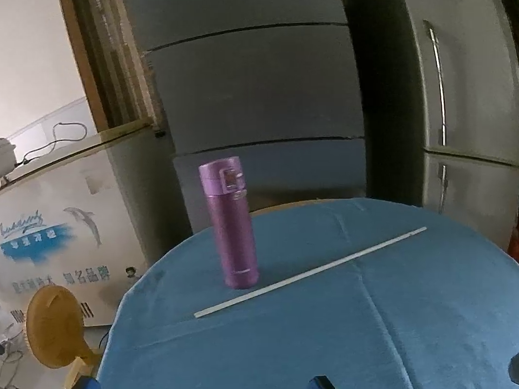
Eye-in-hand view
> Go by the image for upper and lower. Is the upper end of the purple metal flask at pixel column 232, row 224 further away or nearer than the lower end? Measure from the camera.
nearer
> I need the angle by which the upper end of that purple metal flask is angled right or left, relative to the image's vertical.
left by 10 degrees
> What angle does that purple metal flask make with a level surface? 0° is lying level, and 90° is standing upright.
89 degrees
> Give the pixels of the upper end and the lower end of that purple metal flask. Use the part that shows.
column 219, row 159 and column 243, row 289
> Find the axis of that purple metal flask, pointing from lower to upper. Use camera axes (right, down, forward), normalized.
(-0.11, -0.93, -0.36)
